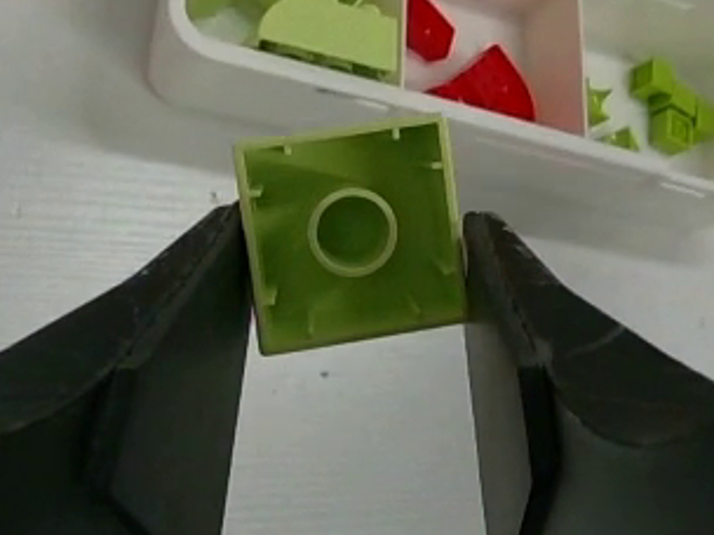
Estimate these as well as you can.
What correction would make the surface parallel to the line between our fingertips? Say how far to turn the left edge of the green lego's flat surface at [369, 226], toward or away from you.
turn it 7 degrees away from me

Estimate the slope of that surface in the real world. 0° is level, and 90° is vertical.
27 degrees

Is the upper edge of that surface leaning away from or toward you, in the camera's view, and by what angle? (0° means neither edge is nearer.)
0 degrees

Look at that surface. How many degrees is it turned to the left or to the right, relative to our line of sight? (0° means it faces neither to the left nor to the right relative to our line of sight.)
5 degrees right

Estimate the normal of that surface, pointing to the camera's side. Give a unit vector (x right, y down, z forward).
[0.07, 0.04, -1.00]

